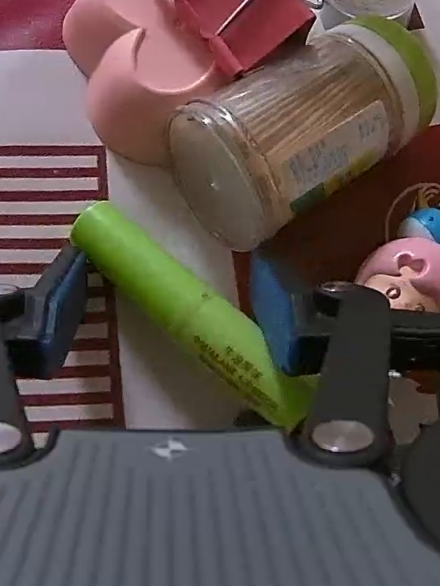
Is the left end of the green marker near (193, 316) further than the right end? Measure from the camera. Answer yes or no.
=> yes
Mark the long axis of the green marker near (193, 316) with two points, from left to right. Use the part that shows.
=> (85, 210) and (305, 416)
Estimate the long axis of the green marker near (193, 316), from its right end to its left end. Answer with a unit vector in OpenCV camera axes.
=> [-0.71, -0.64, 0.30]
